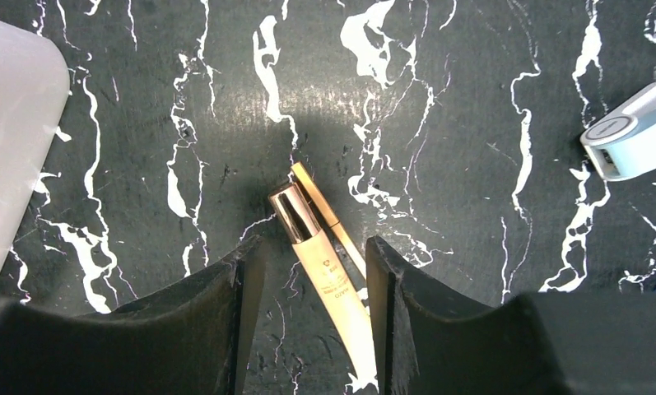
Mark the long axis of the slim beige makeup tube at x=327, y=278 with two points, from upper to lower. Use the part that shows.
x=280, y=187 and x=380, y=378
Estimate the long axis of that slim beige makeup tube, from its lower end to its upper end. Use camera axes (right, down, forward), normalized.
(-0.43, -0.87, -0.24)
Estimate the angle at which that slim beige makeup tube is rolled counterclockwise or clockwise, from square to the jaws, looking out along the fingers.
29 degrees counterclockwise
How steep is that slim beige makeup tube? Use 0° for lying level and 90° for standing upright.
2 degrees
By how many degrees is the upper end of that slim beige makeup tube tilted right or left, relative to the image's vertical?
28 degrees left
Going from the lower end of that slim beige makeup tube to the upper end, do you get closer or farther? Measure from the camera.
closer
